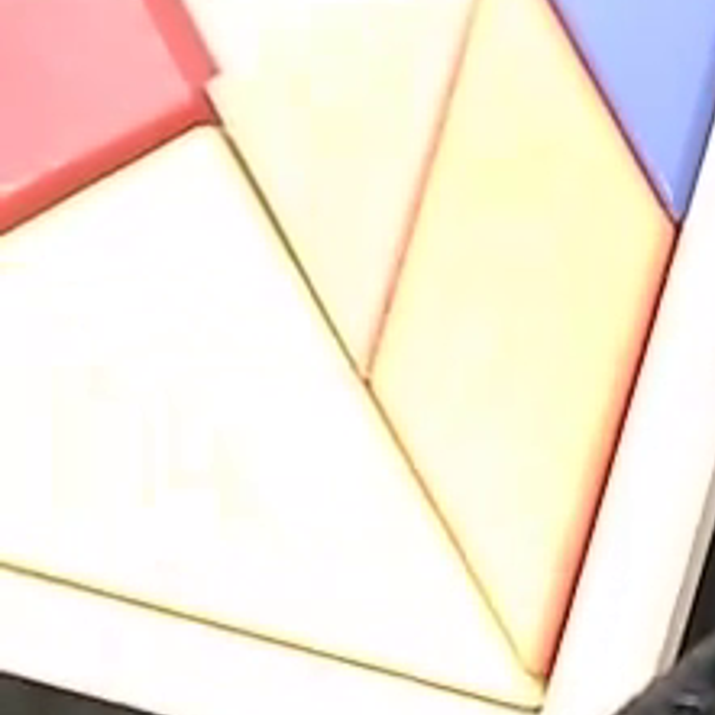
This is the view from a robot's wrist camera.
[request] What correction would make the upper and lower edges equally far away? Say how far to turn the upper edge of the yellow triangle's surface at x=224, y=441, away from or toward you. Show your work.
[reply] Normal (right, down, forward): x=-0.42, y=-0.06, z=-0.91
Result: Turn it 1° toward me
